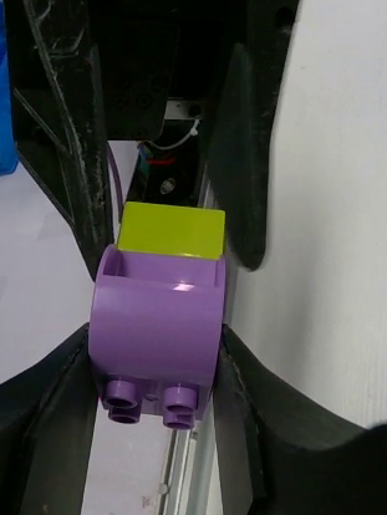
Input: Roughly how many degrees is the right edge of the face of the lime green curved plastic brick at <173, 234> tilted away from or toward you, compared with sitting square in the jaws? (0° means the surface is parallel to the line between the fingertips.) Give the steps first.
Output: Normal (right, down, forward): (0.08, -0.59, -0.81)
Line between the fingertips: (1.00, 0.01, 0.03)
Result: Away from me by 3 deg
